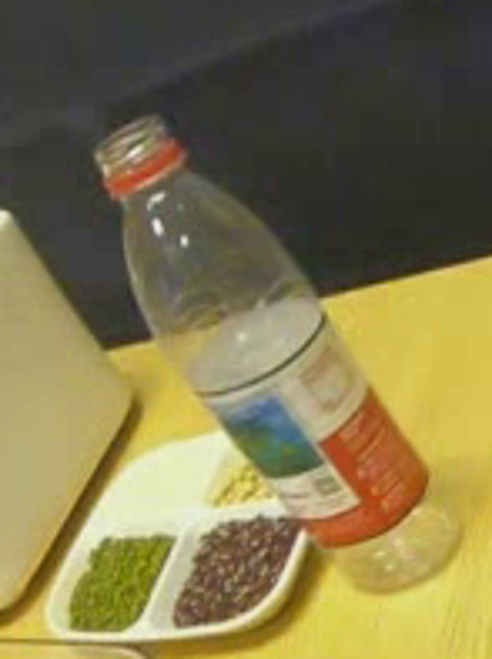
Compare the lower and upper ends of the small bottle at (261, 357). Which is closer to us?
upper

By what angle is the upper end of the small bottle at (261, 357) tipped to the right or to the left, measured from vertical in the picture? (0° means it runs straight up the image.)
left by 33 degrees

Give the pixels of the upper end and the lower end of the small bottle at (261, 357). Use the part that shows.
(127, 124) and (423, 577)

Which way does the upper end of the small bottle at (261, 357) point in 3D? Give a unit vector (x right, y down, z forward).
[-0.49, -0.82, -0.28]

